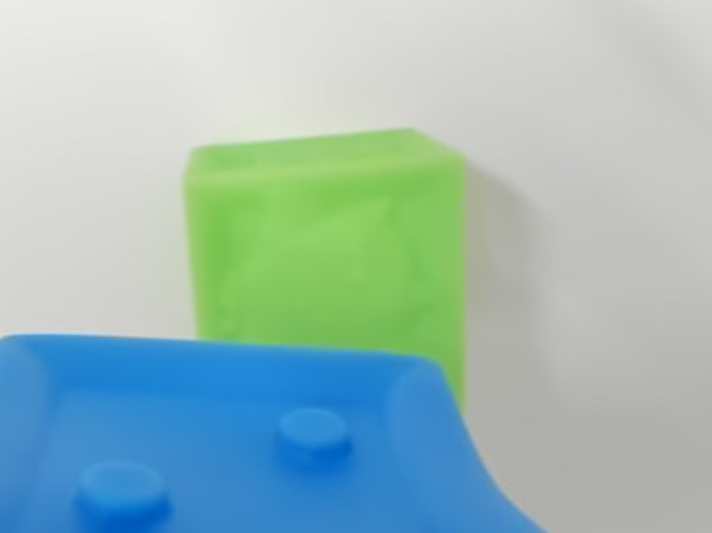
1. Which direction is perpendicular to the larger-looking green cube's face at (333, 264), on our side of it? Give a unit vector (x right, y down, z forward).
[0.13, 0.20, -0.97]
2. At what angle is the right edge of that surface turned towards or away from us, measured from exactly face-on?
6 degrees away
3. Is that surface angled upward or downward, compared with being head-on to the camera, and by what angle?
12 degrees down
